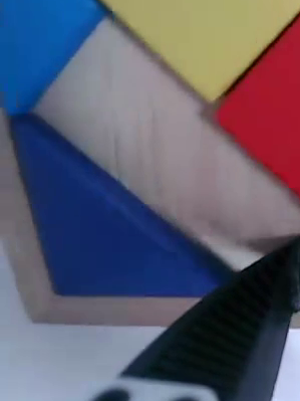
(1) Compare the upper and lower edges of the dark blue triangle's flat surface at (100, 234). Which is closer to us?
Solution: the upper edge
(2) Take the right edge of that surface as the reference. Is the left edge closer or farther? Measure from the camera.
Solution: farther
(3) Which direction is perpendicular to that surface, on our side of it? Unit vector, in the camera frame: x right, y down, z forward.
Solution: [-0.39, 0.38, -0.84]
